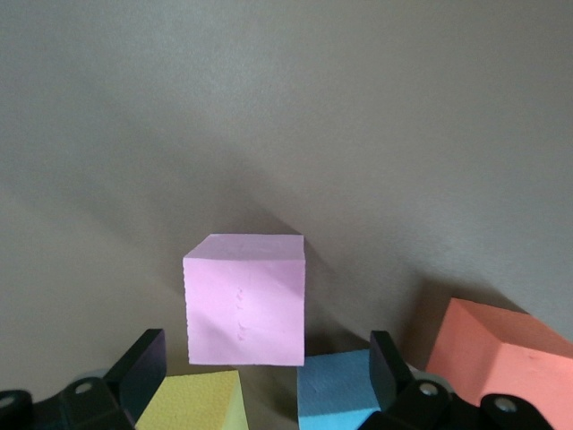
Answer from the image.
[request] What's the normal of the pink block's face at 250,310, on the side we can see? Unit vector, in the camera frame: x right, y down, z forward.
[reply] [-0.02, 0.15, -0.99]
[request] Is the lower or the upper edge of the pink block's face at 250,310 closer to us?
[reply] Upper.
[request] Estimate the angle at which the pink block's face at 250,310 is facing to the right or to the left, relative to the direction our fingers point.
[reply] 0°.
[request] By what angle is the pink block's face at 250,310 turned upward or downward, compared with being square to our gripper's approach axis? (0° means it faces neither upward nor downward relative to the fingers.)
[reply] Down by 4°.
